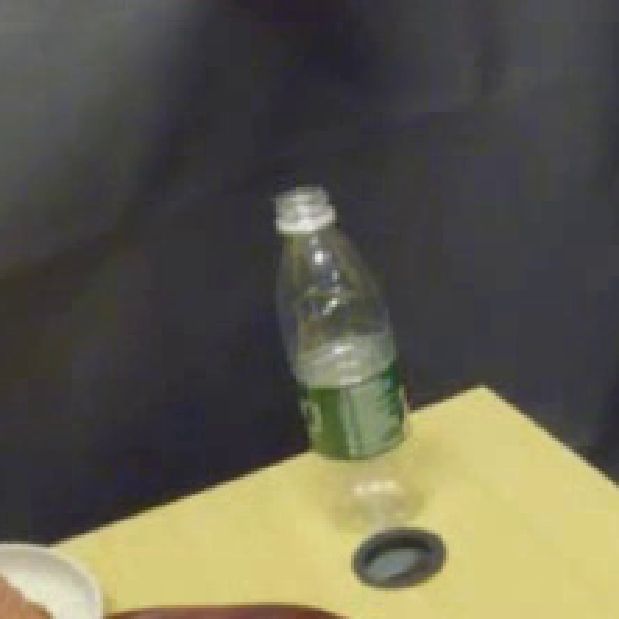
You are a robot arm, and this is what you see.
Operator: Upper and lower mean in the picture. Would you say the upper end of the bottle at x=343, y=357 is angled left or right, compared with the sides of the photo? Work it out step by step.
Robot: Ends: upper x=299, y=188; lower x=379, y=527
Result: Left.
